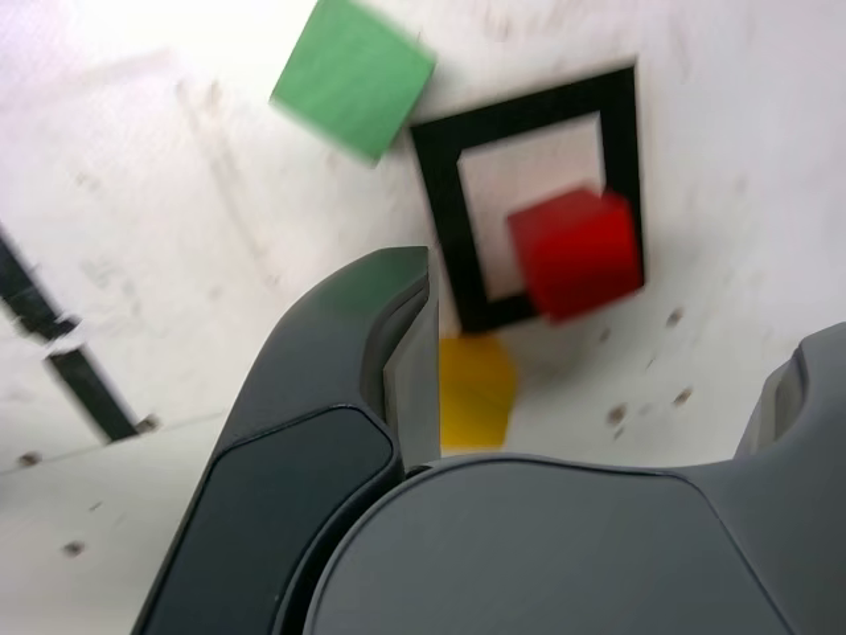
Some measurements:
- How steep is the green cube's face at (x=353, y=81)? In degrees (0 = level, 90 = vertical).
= 4 degrees
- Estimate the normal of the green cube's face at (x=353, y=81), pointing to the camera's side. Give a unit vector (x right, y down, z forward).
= x=0.11, y=0.39, z=-0.91
